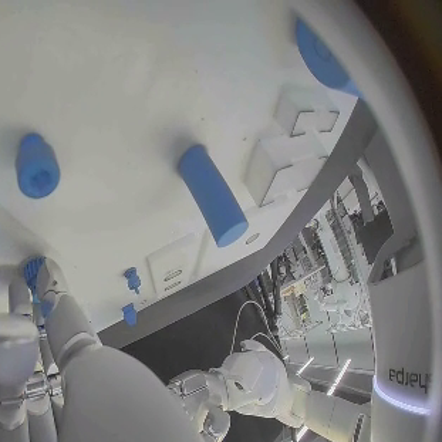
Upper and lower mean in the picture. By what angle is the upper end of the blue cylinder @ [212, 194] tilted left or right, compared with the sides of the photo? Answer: Left by 28 degrees
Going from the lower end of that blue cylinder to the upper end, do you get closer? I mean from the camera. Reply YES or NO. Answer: NO
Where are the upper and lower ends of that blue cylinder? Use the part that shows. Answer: [185, 150] and [234, 241]
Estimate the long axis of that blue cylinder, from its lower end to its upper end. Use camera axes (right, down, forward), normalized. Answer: [-0.47, -0.82, 0.33]
